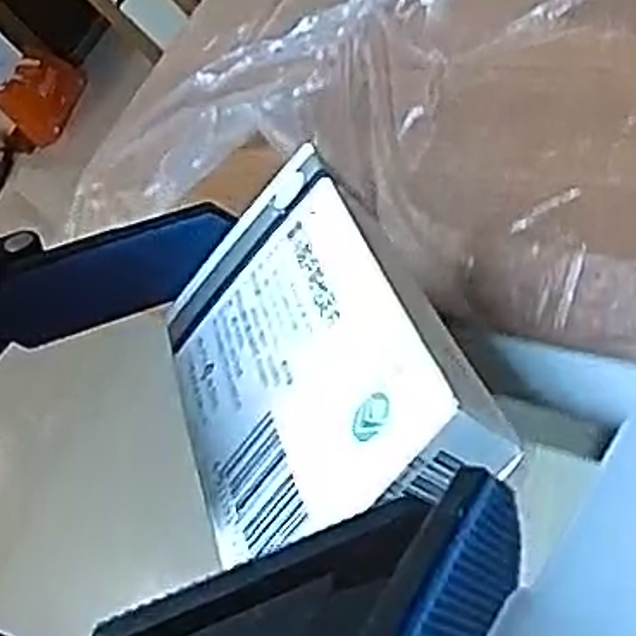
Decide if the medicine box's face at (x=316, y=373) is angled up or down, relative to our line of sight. up
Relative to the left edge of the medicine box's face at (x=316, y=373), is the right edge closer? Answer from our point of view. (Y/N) Y
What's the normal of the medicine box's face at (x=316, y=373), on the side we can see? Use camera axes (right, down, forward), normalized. [-0.71, -0.49, -0.50]
